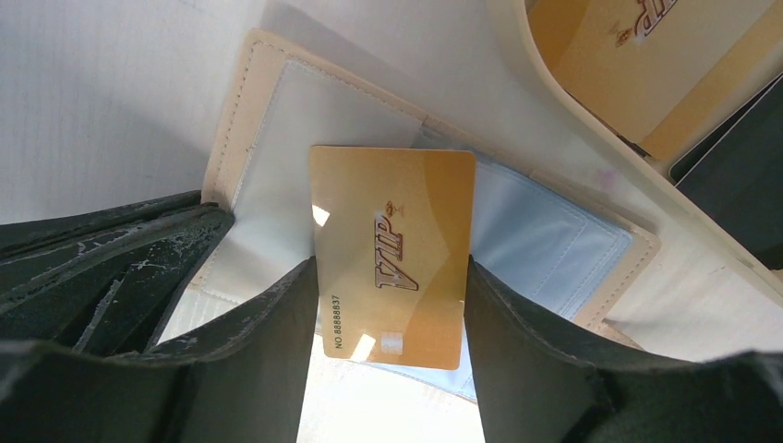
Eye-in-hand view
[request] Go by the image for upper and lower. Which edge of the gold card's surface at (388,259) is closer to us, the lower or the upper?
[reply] The upper edge.
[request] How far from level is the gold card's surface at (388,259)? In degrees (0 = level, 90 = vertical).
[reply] 6 degrees.
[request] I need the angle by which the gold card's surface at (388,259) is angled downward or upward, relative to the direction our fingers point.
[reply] Upward by 29 degrees.
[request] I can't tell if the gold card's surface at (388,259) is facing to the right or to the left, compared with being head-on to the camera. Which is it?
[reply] To the left.
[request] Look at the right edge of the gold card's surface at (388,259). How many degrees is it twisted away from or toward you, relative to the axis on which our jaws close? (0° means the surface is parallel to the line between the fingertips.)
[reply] Toward me by 8 degrees.
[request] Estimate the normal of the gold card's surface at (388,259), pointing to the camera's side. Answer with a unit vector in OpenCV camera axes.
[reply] x=-0.14, y=0.37, z=-0.92
